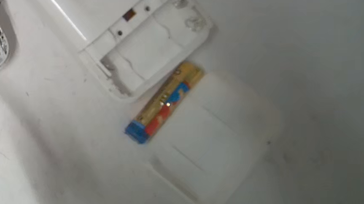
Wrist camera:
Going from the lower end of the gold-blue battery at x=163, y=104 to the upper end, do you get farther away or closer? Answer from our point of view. Farther away
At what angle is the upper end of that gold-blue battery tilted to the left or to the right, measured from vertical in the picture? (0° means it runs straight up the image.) Right by 40 deg
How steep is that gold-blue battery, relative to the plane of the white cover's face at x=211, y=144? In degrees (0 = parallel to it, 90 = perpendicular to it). 1 deg
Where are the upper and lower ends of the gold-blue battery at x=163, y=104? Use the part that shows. x=195, y=64 and x=133, y=140
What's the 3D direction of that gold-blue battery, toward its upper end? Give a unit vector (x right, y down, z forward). x=0.56, y=-0.78, z=0.26
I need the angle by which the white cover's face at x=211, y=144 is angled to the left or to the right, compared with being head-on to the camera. Right by 29 deg
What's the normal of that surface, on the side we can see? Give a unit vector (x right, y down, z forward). x=0.43, y=0.03, z=-0.90
